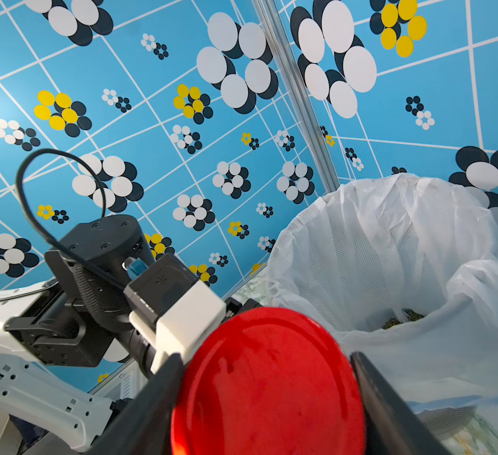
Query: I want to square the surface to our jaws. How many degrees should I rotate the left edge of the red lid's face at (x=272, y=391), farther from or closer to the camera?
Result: turn it closer to the camera by 5°
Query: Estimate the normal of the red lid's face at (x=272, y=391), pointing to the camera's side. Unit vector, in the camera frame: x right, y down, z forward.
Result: (-0.12, -0.41, -0.91)
